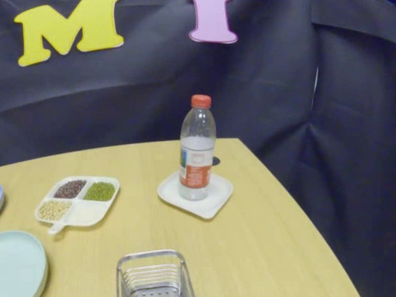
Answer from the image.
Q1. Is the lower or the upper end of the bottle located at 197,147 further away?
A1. lower

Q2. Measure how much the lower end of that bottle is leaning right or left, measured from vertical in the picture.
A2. left by 4 degrees

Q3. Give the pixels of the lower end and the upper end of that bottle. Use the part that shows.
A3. 193,200 and 200,94

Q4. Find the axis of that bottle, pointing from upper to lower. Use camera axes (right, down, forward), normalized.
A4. x=-0.06, y=0.96, z=0.28

